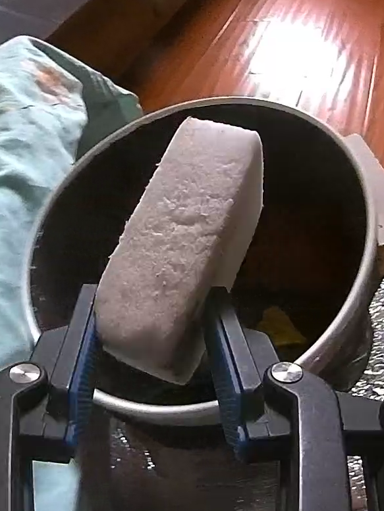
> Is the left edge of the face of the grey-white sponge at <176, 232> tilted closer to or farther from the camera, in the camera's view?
farther
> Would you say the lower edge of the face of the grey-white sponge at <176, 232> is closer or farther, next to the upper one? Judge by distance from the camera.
closer
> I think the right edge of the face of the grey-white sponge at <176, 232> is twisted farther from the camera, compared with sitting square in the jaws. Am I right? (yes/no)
no
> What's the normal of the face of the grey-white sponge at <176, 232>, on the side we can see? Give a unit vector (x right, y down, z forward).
x=-0.15, y=-0.45, z=-0.88
